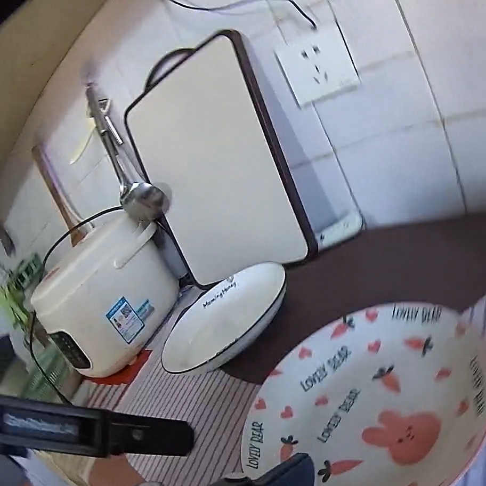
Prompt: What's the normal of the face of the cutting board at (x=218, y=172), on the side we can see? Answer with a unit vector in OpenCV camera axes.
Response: x=-0.57, y=0.42, z=-0.71

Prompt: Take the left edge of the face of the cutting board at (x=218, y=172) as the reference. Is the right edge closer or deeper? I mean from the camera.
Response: closer

